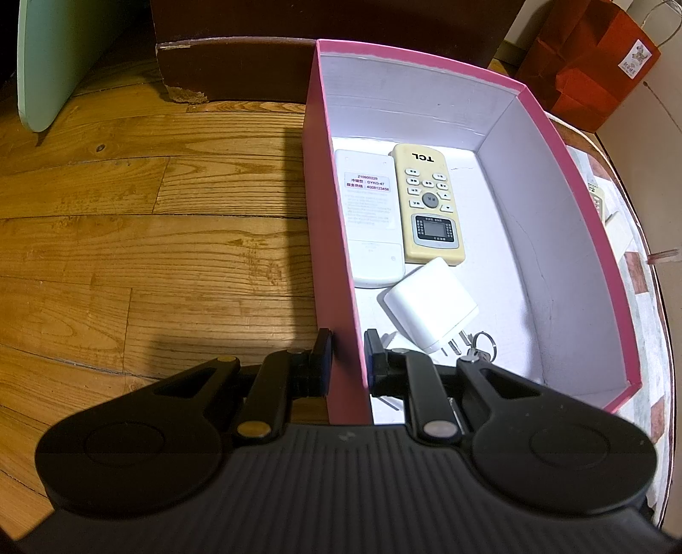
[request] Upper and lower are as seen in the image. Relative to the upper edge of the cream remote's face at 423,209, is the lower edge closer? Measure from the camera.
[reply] Yes.
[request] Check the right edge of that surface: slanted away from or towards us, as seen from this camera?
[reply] Away.
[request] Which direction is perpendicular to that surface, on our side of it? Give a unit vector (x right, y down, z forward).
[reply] x=0.20, y=-0.33, z=-0.92
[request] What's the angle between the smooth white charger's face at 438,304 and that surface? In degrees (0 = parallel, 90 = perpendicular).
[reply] 5 deg.
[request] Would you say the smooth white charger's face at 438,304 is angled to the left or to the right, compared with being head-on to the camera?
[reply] Right.
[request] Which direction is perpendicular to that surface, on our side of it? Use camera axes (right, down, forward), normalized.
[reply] x=0.10, y=-0.32, z=-0.94
